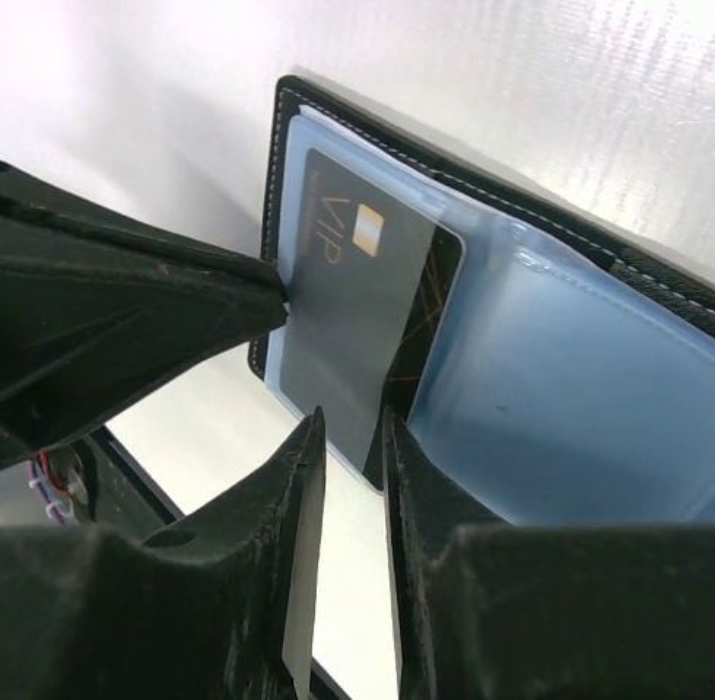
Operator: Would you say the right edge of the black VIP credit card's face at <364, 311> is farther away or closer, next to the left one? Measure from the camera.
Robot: closer
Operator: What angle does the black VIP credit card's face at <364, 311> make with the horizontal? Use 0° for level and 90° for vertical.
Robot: 2°
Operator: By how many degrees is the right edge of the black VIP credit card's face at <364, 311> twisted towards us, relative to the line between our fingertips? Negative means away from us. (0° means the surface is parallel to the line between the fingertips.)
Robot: 44
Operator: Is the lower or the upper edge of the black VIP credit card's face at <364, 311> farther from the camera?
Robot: lower
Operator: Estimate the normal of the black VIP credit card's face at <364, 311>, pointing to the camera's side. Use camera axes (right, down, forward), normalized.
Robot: [-0.71, 0.30, -0.63]
